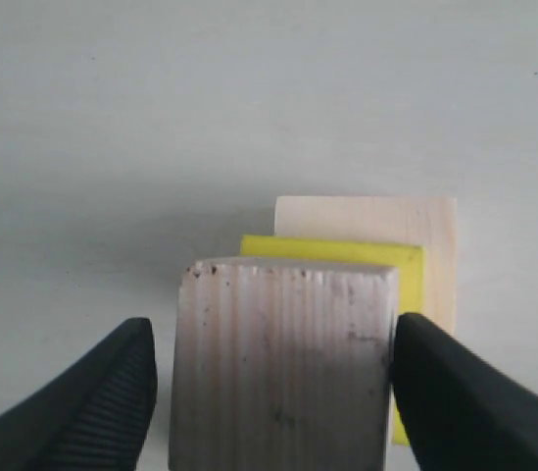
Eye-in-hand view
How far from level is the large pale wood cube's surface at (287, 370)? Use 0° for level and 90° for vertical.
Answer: 11 degrees
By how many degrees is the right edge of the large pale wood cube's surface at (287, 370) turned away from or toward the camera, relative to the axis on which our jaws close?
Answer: Toward by 10 degrees
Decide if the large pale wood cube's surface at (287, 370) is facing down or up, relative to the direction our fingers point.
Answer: Up
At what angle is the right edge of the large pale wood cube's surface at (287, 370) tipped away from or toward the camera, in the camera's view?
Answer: Toward by 7 degrees
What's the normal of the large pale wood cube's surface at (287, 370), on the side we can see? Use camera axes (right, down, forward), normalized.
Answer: [-0.15, -0.06, -0.99]
